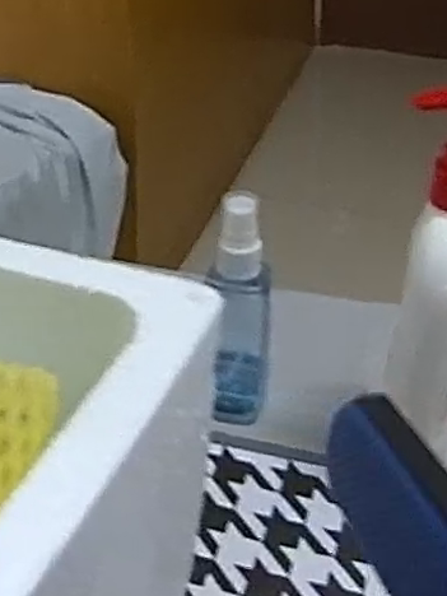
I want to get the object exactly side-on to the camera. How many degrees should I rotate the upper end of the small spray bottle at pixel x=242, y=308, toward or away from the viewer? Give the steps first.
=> Ends: upper x=238, y=192; lower x=243, y=424
Axis, lower to upper (right, down, forward): [-0.04, -0.88, -0.48]
Result: turn it away from the viewer by 30°
